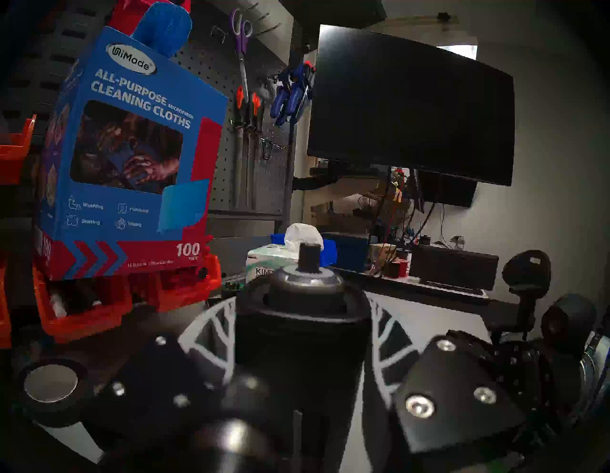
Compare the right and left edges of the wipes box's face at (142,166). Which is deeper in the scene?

right

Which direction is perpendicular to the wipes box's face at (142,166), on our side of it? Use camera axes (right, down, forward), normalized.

(0.89, 0.19, -0.42)

